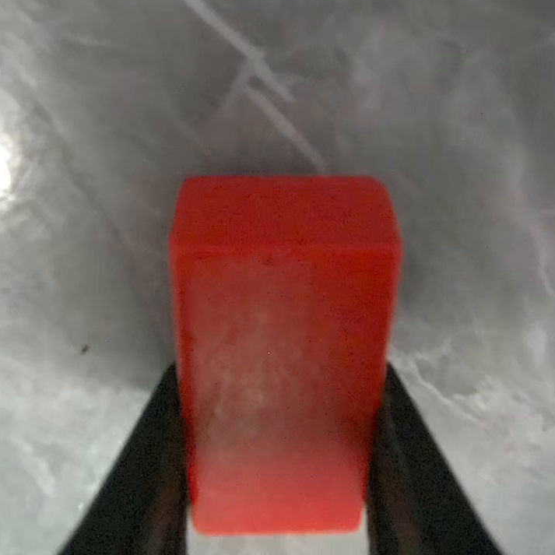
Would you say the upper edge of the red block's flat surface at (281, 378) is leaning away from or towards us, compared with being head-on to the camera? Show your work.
Normal (right, down, forward): x=0.02, y=0.66, z=-0.75
Result: towards us

